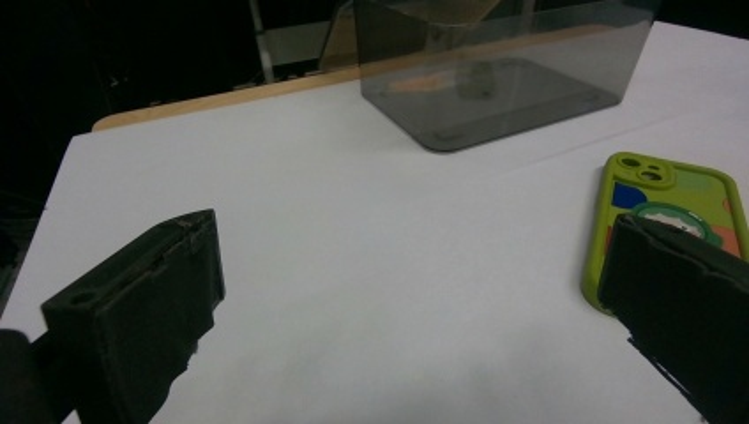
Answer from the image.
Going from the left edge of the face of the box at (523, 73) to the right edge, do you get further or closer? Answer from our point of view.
Further.
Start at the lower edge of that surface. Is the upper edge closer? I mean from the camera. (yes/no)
Yes.
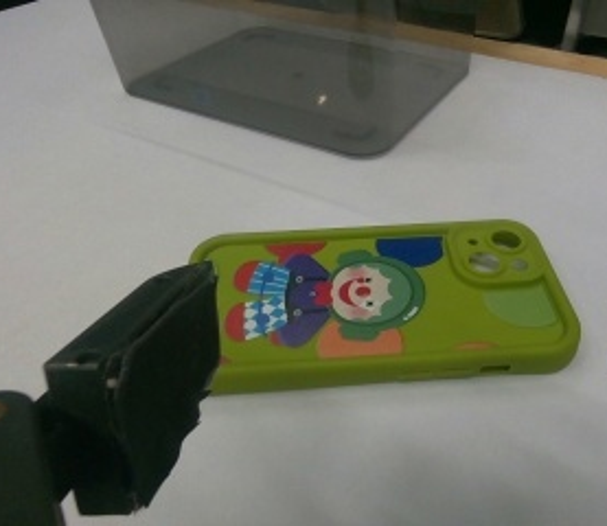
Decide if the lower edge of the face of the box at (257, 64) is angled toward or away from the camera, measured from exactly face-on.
Away.
